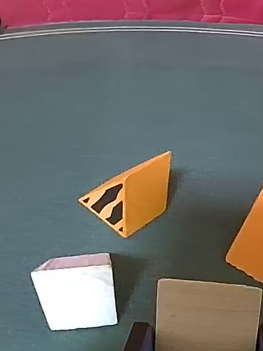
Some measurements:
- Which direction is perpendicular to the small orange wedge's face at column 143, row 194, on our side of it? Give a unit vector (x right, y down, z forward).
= (0.66, 0.48, -0.58)
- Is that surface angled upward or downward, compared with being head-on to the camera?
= Downward.
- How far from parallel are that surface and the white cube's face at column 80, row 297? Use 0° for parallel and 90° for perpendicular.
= 36 degrees.
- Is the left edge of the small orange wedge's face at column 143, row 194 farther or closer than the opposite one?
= Closer.
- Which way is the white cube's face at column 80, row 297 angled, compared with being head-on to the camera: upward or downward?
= Downward.
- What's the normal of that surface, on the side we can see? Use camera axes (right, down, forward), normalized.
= (0.10, 0.57, -0.82)
